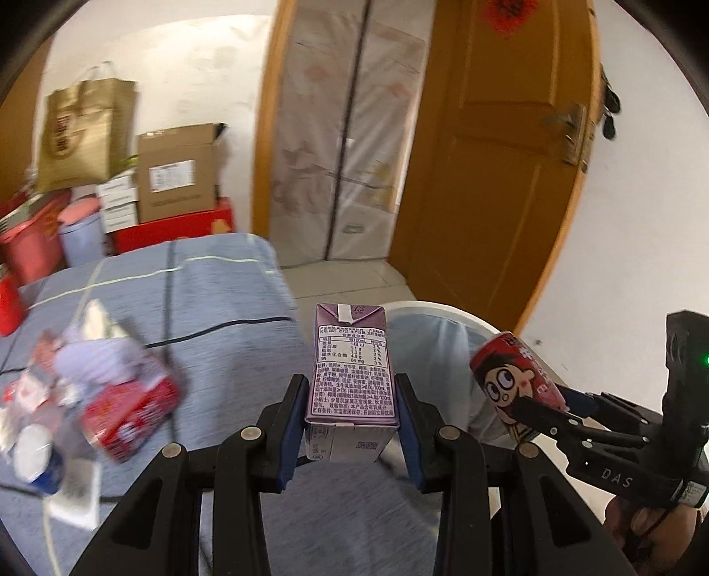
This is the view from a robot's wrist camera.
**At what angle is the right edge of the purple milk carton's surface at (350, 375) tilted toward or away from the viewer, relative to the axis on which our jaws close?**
3 deg away from the viewer

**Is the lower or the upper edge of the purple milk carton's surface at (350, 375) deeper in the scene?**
the upper edge

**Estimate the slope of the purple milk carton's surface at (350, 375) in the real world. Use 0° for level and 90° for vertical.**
14 deg

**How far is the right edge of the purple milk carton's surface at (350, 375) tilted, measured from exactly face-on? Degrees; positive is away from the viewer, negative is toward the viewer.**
4

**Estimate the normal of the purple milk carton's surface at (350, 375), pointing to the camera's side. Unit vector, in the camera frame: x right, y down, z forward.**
(0.07, -0.72, -0.69)

